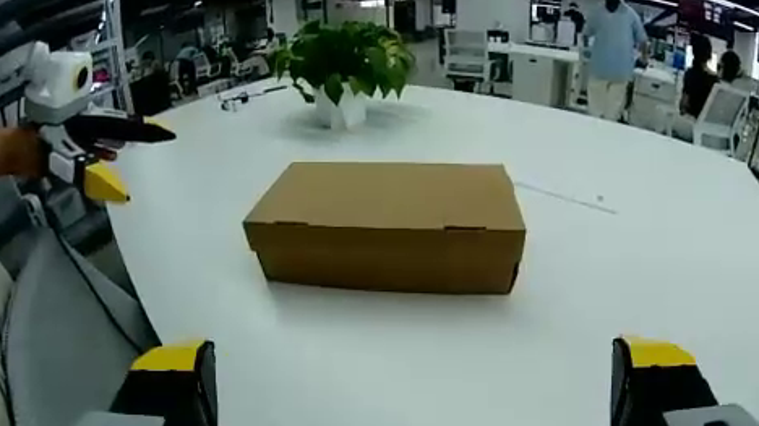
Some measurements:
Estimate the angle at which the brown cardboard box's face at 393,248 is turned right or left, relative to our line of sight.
Left by 10 degrees
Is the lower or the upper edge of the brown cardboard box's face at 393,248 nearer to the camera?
Upper
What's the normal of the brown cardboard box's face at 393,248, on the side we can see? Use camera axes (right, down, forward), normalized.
x=-0.17, y=0.56, z=-0.81
